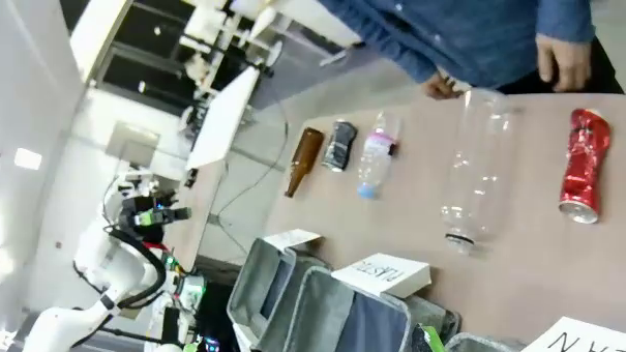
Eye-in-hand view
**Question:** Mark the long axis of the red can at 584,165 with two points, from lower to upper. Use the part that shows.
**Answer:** 573,220 and 592,110

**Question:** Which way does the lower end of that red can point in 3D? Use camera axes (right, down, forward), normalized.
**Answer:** [-0.37, 0.91, -0.19]

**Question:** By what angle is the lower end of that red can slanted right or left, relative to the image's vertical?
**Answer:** 10 degrees left

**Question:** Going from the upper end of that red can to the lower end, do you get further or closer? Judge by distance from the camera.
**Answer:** Closer

